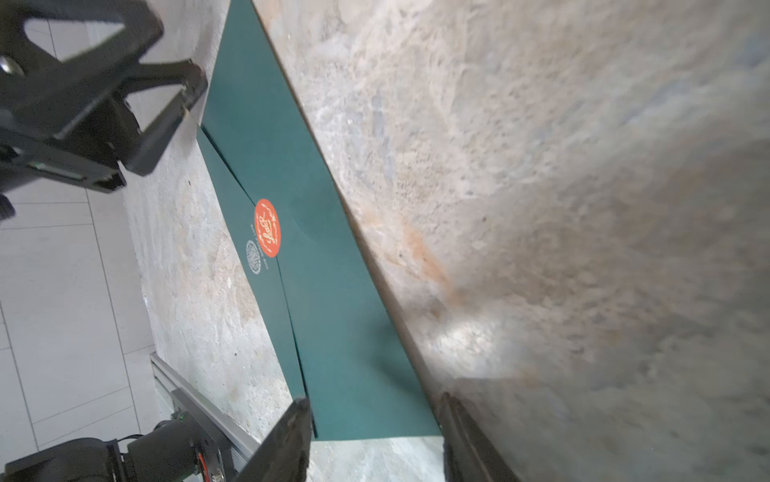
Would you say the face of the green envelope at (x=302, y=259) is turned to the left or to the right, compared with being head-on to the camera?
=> left
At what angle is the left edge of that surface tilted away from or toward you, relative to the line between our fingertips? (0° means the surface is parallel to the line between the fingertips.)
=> away by 41 degrees
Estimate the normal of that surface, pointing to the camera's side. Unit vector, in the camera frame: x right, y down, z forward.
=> (-0.63, 0.12, -0.76)
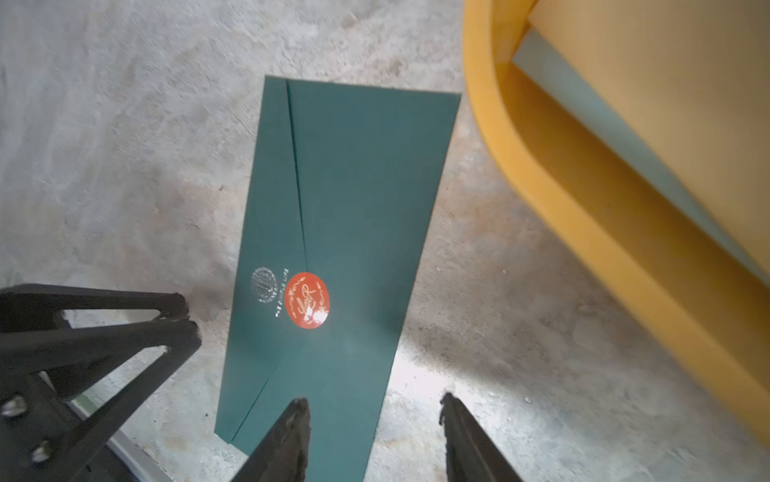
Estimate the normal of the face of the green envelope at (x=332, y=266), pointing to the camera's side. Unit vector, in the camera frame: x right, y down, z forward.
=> (-0.31, 0.02, -0.95)
